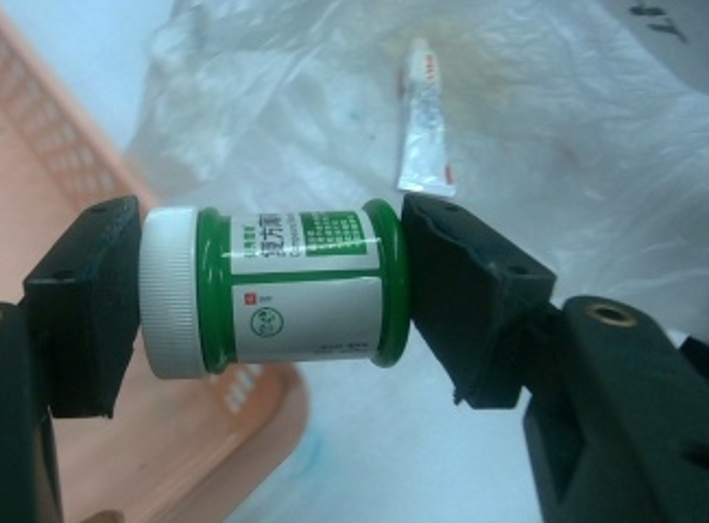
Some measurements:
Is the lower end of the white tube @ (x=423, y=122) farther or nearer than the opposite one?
nearer
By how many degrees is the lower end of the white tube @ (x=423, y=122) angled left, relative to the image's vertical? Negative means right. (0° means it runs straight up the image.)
-1
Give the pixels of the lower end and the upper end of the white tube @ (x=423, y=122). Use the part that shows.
(x=425, y=199) and (x=421, y=39)
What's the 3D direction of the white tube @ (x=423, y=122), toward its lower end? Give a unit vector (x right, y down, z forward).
(-0.04, 0.91, -0.41)
